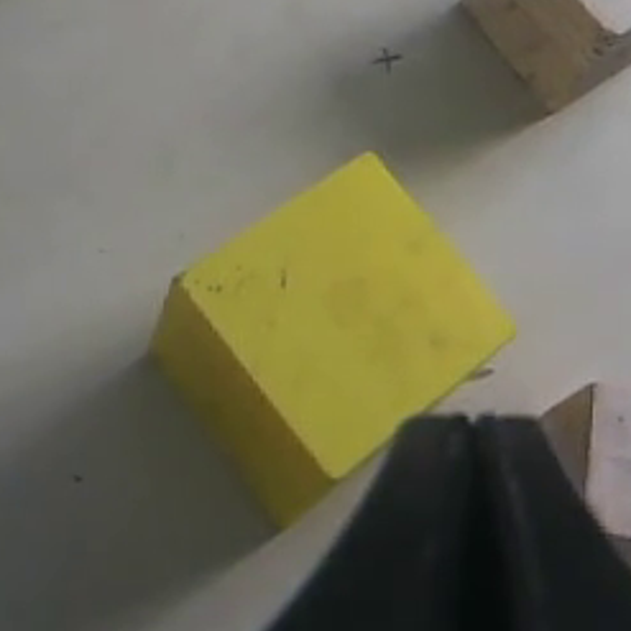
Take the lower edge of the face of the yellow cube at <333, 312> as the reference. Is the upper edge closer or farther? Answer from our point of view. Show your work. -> Normal (right, down, forward): (0.21, -0.33, -0.92)
Result: Farther.
